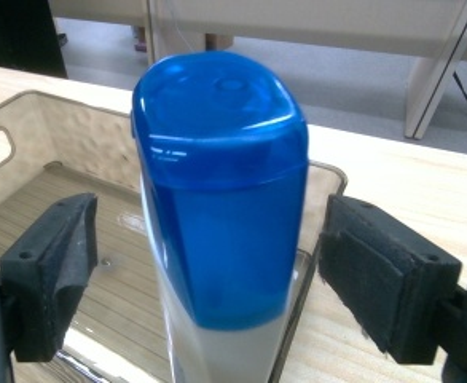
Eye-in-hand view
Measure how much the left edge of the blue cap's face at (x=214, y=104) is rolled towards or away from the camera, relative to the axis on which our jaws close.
4° away
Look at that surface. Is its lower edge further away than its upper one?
No
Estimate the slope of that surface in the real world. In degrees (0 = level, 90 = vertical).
4°
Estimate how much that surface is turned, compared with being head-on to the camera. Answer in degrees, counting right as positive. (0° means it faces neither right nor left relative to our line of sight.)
1
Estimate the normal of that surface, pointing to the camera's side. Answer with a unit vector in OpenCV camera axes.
x=0.06, y=-0.69, z=-0.72
